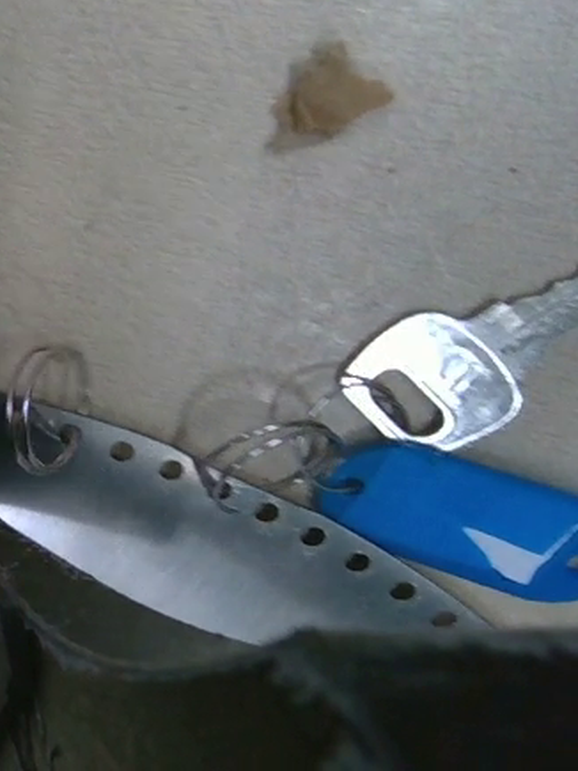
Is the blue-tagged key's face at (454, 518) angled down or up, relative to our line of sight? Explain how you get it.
Normal (right, down, forward): (0.22, 0.38, -0.90)
Result: Down.

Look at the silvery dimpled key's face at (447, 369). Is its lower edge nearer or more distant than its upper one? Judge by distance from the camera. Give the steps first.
Normal (right, down, forward): (0.24, 0.40, -0.88)
Result: More distant.

